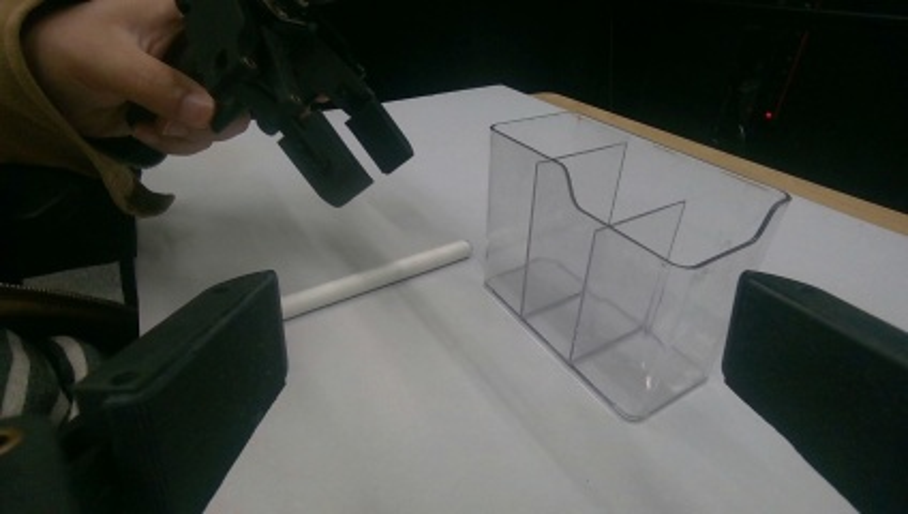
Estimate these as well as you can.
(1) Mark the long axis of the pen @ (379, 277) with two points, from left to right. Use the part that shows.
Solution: (280, 308) and (471, 247)
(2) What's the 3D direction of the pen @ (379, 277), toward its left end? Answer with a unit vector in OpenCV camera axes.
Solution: (-0.85, 0.28, -0.45)
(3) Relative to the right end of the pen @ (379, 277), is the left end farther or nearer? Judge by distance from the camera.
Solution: Nearer.
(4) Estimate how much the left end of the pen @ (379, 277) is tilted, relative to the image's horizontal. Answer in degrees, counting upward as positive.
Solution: -18
